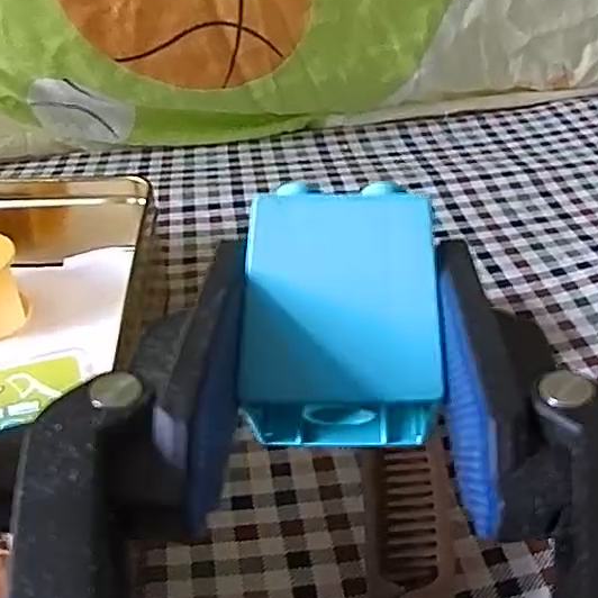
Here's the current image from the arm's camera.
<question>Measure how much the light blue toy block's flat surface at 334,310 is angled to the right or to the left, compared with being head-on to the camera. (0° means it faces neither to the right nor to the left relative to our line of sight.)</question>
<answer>0 degrees</answer>
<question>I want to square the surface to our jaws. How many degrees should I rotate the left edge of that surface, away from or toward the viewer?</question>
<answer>turn it toward the viewer by 1 degree</answer>
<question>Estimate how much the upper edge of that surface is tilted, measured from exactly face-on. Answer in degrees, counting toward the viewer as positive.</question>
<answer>-17</answer>
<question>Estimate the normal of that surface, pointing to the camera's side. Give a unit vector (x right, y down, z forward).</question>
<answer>(-0.05, -0.31, -0.95)</answer>
